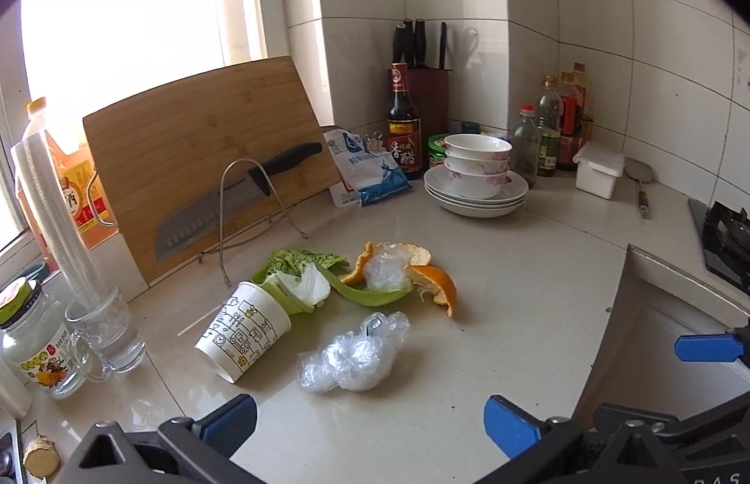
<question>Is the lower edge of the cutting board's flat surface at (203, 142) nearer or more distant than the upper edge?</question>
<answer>Nearer</answer>
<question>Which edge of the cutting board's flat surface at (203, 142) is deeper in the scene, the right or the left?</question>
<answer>The right edge</answer>
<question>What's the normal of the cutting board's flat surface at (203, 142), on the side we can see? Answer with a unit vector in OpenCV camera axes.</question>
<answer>(0.67, -0.07, -0.74)</answer>
